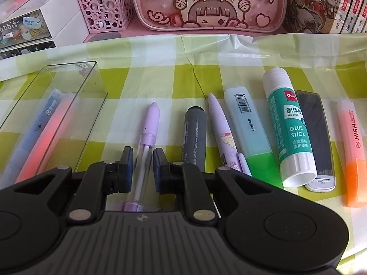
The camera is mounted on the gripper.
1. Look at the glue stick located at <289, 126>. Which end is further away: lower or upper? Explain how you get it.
Ends: upper <271, 68>; lower <299, 186>
Axis, lower to upper (right, down, forward): (0.09, -0.83, 0.55)
Result: the upper end
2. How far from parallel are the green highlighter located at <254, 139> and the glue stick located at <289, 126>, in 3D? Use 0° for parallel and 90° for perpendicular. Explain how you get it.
Ends: upper <231, 87>; lower <272, 193>
Axis, lower to upper (right, down, forward): (-0.16, -0.82, 0.56)
Other ends: upper <271, 68>; lower <299, 186>
Other axis, lower to upper: (0.09, -0.83, 0.55)
Result: 14°
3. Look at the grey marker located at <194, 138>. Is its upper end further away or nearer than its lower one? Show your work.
Ends: upper <195, 106>; lower <193, 171>
Axis, lower to upper (right, down, forward): (0.06, -0.76, 0.65)
Result: further away
